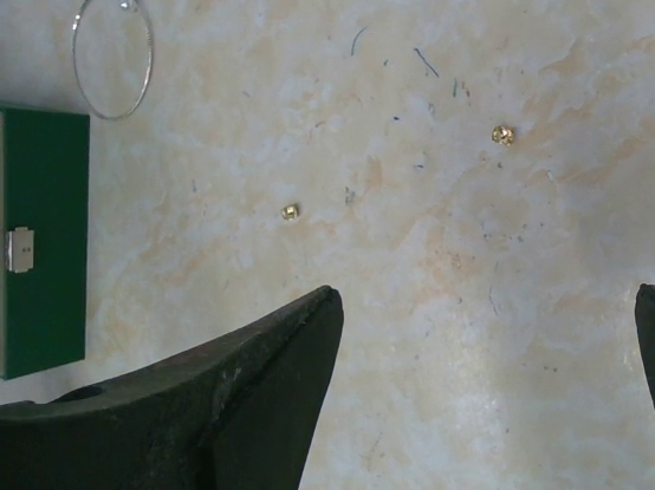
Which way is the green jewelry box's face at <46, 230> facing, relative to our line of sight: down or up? down
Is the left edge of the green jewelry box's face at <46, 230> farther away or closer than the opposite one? closer
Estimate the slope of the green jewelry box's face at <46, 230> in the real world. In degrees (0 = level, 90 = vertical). 88 degrees
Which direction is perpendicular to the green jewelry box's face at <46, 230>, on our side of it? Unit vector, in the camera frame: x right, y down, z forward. (0.76, 0.19, -0.62)
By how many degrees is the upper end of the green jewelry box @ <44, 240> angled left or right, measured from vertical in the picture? 2 degrees right
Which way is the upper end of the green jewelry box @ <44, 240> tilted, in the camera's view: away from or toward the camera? toward
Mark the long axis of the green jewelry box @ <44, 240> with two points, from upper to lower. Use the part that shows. <48, 109> and <39, 374>
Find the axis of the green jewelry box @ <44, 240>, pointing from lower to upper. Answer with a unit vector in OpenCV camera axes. (0.09, -0.98, -0.20)
